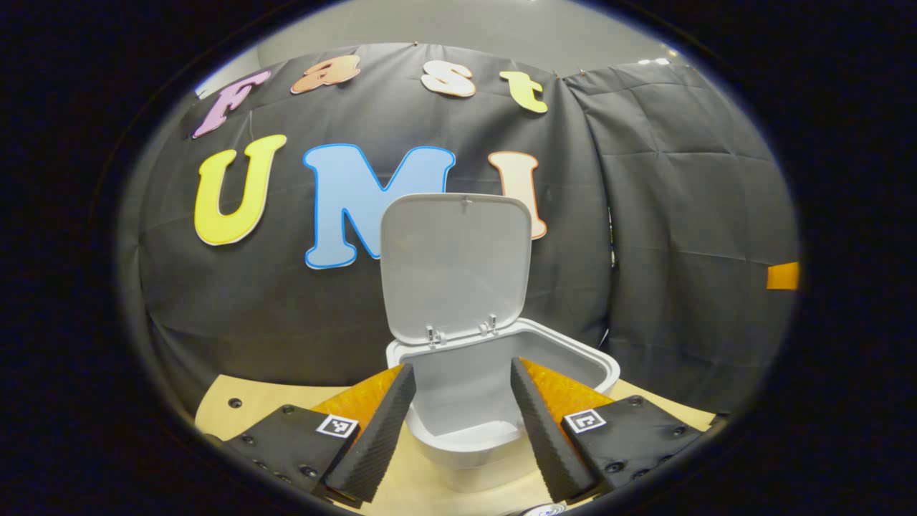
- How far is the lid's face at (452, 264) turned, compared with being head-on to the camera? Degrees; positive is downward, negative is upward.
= 12
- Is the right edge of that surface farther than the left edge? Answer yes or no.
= Yes
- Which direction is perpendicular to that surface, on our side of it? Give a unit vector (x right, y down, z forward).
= [0.40, 0.17, -0.90]
